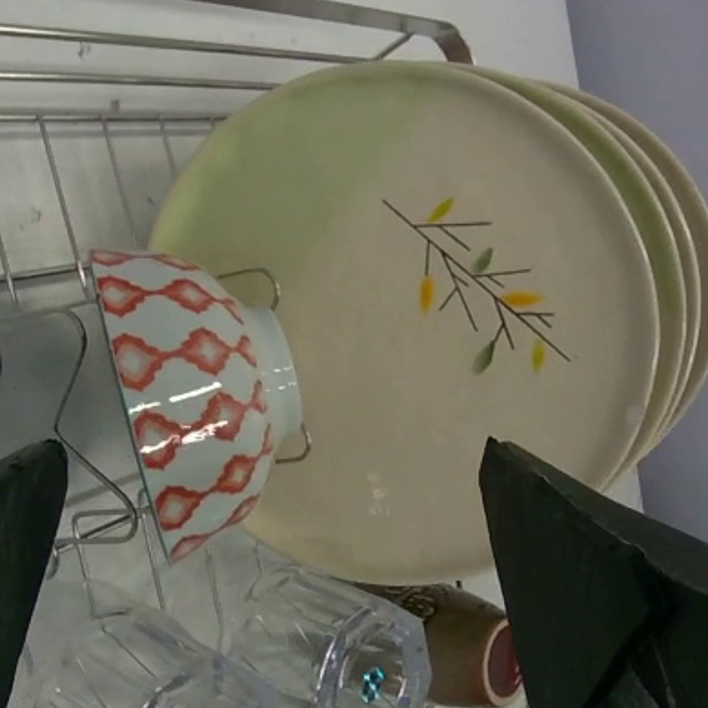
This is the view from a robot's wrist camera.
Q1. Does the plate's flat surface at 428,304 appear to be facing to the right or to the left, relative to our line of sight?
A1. To the left.

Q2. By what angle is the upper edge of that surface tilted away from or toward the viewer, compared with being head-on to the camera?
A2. Toward the viewer by 8 degrees.

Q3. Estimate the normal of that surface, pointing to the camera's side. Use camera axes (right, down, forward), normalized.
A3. (-0.26, 0.20, -0.95)

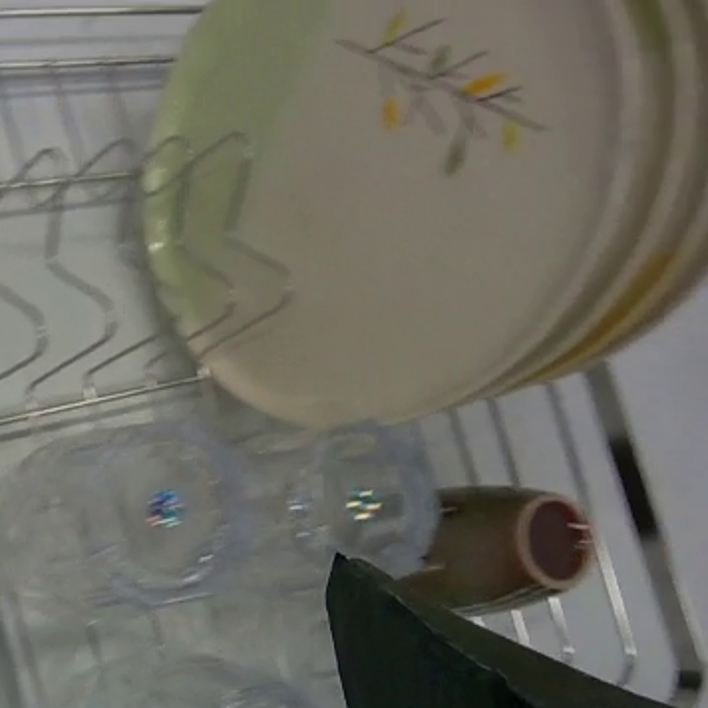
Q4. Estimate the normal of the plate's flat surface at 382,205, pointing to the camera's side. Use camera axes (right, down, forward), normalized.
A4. (-0.43, 0.04, -0.90)

